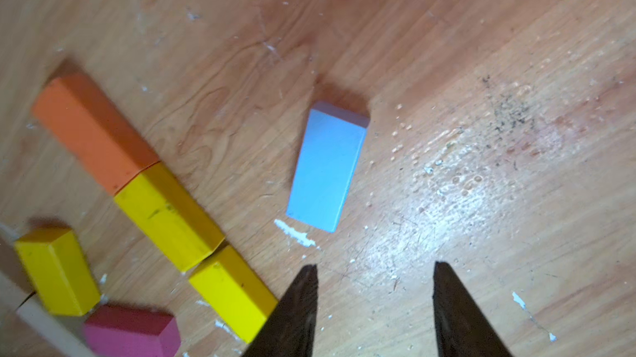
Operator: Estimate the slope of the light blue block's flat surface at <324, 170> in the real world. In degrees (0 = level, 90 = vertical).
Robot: 1 degree
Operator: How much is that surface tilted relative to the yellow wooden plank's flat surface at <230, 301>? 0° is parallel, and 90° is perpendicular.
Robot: 2 degrees
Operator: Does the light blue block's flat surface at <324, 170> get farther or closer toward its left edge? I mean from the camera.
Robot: farther
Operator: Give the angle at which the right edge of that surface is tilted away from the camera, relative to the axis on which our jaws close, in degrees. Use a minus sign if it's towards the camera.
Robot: -7
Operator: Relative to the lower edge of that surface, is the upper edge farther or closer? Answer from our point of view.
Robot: closer
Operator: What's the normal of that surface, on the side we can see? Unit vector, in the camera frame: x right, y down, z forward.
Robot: [-0.31, 0.46, -0.83]
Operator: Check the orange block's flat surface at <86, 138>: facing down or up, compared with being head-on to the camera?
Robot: down
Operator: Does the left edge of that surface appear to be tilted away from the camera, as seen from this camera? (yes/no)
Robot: yes
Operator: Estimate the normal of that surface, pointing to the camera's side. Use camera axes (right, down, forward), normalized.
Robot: [-0.27, 0.42, -0.87]
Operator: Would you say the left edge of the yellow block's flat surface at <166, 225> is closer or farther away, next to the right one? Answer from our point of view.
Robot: farther away
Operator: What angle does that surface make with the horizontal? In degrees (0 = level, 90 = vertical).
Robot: 2 degrees
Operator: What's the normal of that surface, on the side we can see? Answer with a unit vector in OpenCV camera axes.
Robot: [-0.27, 0.45, -0.85]
